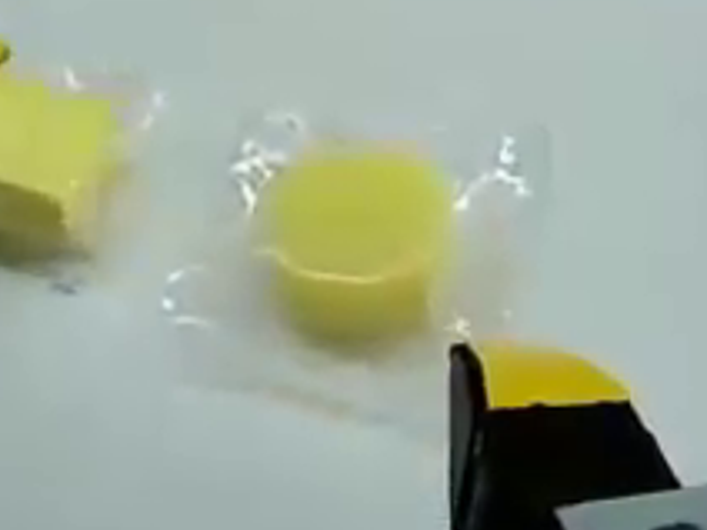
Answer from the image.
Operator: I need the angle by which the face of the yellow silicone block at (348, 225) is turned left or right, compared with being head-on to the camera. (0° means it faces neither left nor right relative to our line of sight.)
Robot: left by 16 degrees
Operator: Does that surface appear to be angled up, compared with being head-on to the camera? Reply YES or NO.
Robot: YES
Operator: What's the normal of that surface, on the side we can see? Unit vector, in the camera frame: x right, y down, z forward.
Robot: [-0.23, -0.47, -0.86]
